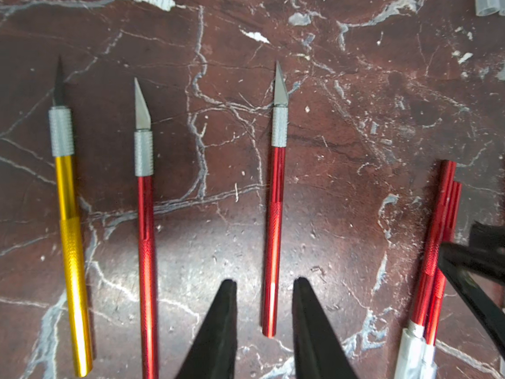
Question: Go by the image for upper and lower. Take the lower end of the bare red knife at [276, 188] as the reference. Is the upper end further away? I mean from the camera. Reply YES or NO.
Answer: NO

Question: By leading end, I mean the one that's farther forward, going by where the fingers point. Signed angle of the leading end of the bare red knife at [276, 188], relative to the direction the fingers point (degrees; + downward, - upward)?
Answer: -62

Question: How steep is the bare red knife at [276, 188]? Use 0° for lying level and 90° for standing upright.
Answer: 0°

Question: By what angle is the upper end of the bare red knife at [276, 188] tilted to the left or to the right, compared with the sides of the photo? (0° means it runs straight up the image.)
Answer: to the right by 3°

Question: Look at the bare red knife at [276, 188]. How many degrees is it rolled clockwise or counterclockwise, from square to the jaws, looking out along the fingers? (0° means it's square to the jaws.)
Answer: clockwise by 4°

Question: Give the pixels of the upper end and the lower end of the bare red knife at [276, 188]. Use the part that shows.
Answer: [283, 62] and [268, 337]

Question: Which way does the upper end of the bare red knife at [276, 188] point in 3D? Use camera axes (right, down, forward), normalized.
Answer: [0.06, -0.98, -0.19]

